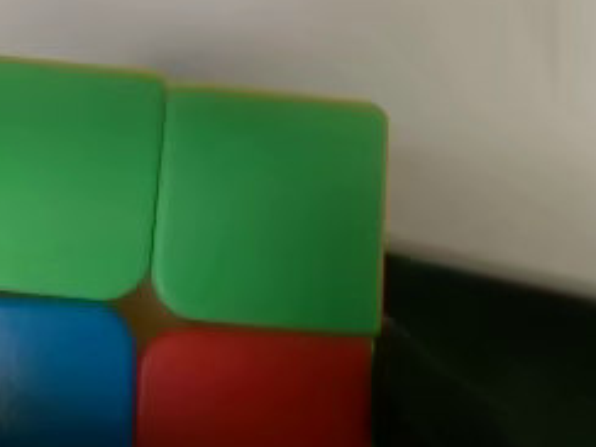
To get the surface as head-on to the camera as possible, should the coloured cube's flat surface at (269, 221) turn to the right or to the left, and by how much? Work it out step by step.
Normal (right, down, forward): [0.24, -0.05, -0.97]
Result: Turn it left by 12°.
